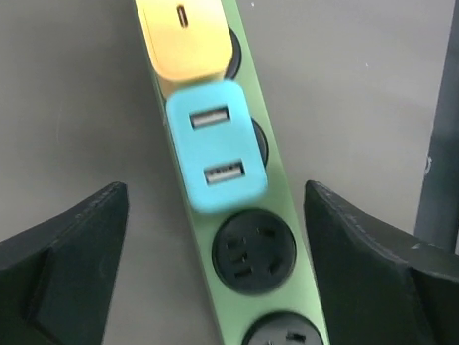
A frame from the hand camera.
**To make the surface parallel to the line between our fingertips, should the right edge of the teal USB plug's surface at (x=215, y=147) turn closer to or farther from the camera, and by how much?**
Turn it 7° closer to the camera

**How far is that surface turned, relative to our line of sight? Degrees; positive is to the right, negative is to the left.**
6

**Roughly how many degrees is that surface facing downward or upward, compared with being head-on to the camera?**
4° up

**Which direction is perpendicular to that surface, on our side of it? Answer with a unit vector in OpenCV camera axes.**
[0.14, -0.01, -0.99]

